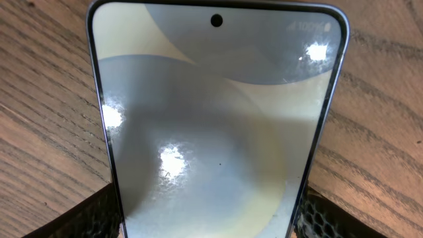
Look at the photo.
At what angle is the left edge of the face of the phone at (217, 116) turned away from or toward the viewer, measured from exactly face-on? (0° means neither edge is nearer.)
1° away.

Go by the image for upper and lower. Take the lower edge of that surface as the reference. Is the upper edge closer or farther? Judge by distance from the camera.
Closer.

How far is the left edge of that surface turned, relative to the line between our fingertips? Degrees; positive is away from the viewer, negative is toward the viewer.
2

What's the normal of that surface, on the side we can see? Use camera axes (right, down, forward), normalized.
(-0.04, 0.40, -0.91)

